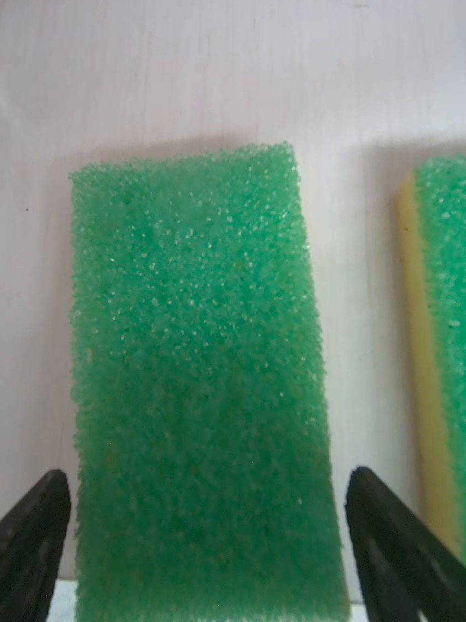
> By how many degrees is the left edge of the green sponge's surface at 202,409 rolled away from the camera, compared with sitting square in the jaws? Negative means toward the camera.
2
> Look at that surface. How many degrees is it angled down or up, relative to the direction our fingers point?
Up by 41 deg
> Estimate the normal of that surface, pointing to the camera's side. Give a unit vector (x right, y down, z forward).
(0.03, -0.18, -0.98)
